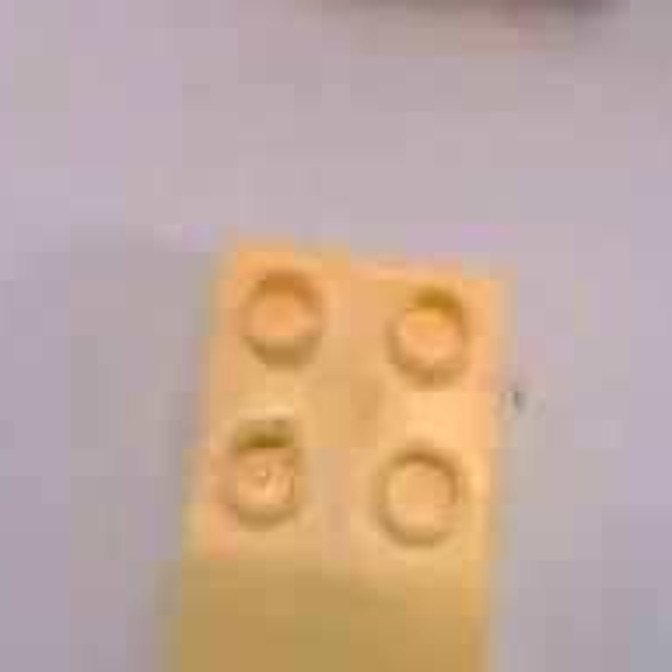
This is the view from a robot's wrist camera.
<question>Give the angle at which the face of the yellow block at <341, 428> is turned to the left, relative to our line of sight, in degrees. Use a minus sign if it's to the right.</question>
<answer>-2</answer>
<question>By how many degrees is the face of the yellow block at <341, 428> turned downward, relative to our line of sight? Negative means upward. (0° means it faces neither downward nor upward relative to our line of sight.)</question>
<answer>-9</answer>
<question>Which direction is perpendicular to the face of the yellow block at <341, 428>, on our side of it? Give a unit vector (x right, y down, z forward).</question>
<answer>[0.03, -0.21, -0.98]</answer>
